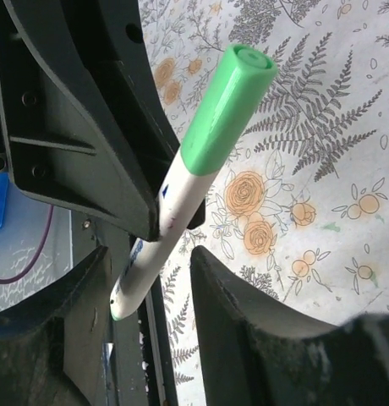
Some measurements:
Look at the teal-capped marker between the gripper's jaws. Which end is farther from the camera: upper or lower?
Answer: Lower
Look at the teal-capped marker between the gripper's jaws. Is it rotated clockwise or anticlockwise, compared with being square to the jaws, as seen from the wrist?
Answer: Clockwise
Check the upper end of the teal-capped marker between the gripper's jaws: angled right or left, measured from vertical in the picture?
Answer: Right
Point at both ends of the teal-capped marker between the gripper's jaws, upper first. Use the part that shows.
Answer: (x=256, y=50) and (x=117, y=320)
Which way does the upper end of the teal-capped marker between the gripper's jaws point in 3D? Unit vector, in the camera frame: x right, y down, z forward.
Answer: (0.38, -0.69, -0.62)
